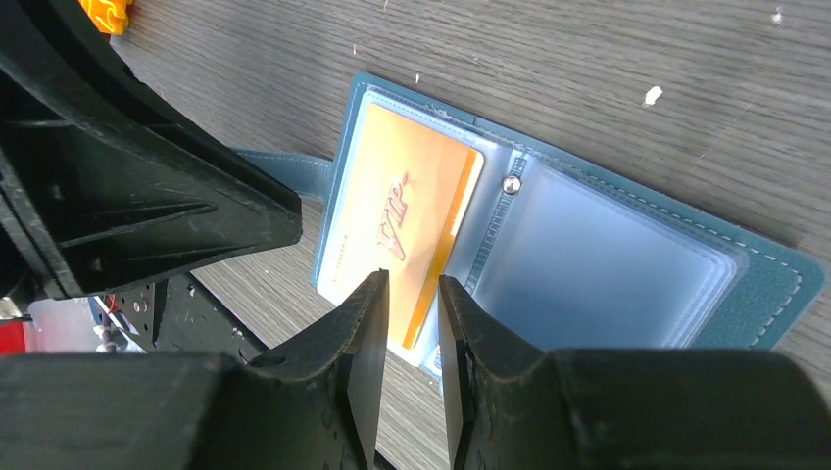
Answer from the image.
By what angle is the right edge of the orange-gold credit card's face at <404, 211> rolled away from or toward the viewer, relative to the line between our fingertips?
34° toward

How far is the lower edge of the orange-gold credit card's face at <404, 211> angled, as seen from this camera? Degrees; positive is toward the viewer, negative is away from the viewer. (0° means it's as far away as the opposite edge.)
-7

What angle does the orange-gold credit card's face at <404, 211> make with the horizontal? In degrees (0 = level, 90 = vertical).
2°

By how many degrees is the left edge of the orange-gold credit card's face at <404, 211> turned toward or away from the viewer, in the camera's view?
36° away

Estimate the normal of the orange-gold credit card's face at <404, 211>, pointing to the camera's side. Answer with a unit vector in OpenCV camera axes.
x=-0.57, y=0.14, z=-0.81

